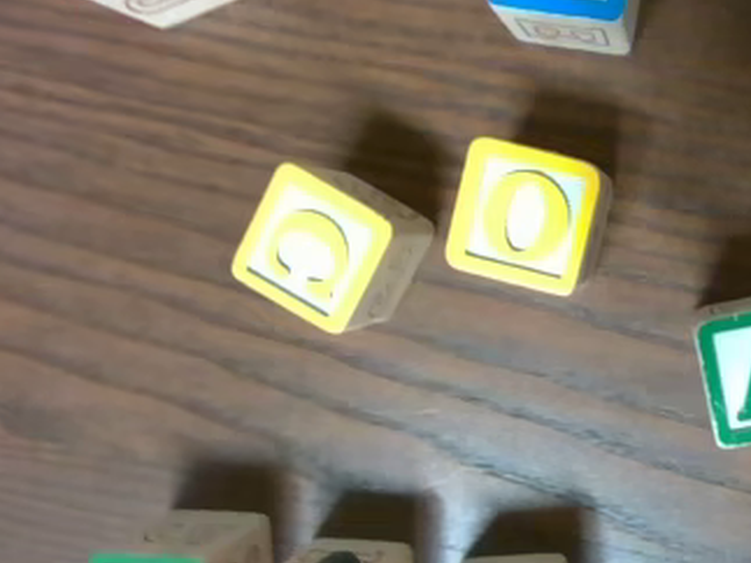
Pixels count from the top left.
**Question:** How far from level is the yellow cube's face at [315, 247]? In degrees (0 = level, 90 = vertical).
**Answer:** 2 deg

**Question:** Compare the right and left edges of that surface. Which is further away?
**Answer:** Left

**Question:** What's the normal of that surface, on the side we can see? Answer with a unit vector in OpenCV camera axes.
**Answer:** x=-0.39, y=0.09, z=-0.92

